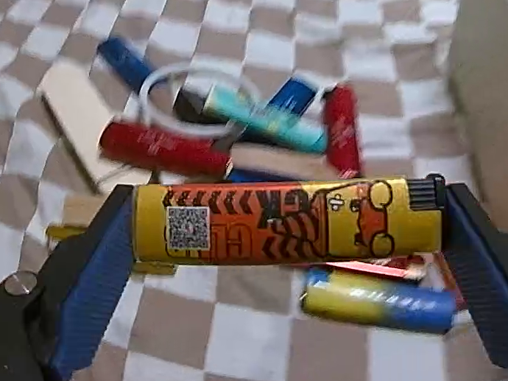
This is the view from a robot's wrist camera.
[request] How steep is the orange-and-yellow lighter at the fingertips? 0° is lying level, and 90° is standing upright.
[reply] 2°
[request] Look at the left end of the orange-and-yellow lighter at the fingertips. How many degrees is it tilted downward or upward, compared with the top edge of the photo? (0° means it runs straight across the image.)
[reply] 1° down
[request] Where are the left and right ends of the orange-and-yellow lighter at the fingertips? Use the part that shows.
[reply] x=133, y=222 and x=446, y=214
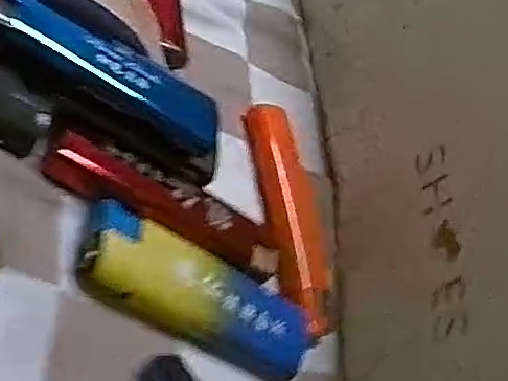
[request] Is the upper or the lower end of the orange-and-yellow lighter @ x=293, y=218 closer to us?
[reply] lower
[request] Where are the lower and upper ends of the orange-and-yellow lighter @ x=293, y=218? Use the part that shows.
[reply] x=320, y=336 and x=258, y=102
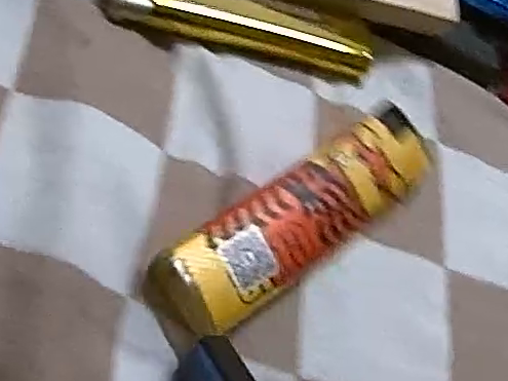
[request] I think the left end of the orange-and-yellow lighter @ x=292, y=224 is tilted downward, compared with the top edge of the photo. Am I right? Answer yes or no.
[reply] yes
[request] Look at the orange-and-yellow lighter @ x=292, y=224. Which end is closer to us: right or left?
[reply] left
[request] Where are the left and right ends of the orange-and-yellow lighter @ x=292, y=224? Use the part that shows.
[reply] x=164, y=315 and x=415, y=126
